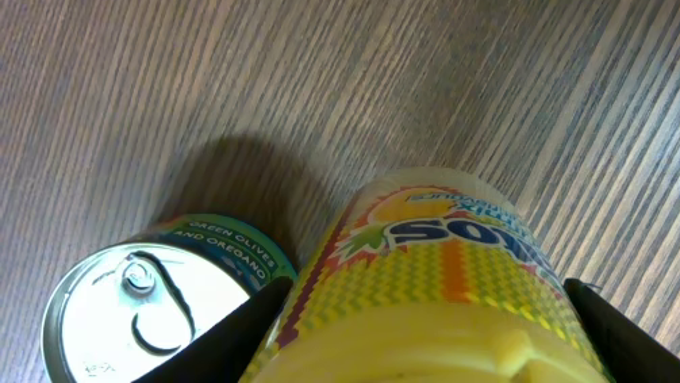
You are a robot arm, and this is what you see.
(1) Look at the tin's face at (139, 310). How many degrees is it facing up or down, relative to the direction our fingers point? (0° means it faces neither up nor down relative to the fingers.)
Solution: 12 degrees up
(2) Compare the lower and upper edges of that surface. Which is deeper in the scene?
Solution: Lower
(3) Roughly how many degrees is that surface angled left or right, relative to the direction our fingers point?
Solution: 0 degrees
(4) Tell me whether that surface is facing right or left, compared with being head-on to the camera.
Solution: Left
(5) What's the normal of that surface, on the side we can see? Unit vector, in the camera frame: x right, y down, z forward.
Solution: x=-0.20, y=0.32, z=-0.92
